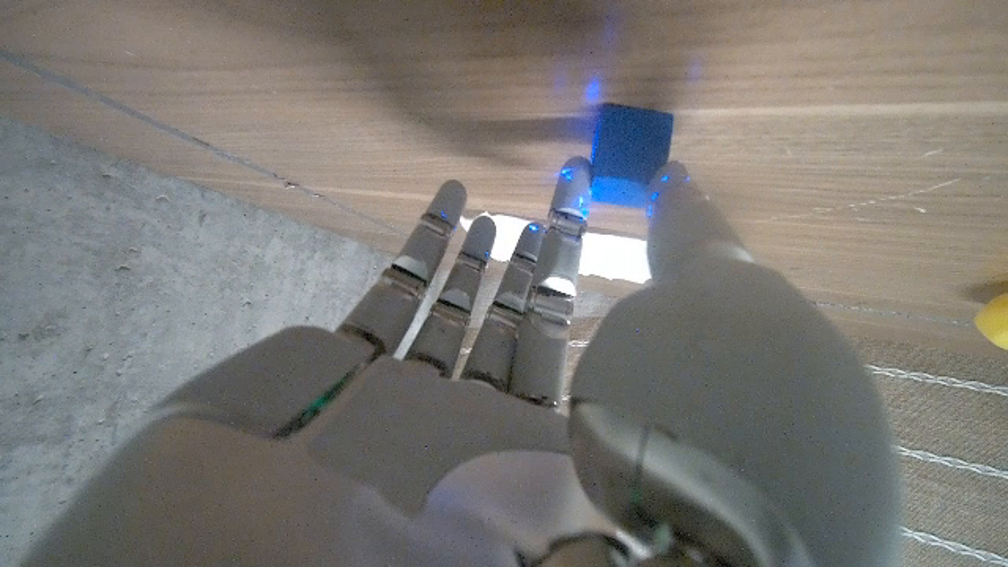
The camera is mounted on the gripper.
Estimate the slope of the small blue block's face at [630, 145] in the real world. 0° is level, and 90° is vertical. 84 degrees
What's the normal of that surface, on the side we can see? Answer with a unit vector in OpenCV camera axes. (-0.14, 0.00, -0.99)
